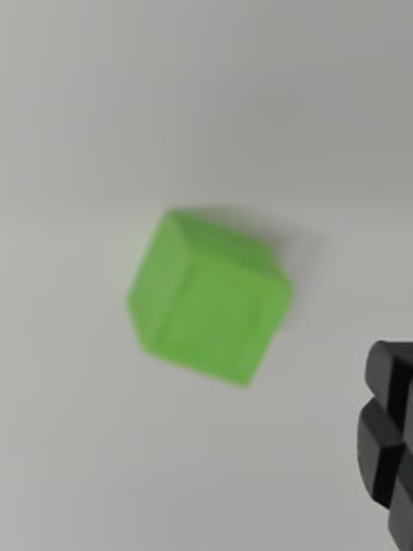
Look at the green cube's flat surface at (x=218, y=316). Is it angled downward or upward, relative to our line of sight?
Downward.
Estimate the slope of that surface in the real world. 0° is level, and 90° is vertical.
0 deg.
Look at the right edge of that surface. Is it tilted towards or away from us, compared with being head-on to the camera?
Away from us.
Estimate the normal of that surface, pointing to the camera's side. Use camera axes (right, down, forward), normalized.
(0.22, 0.42, -0.88)
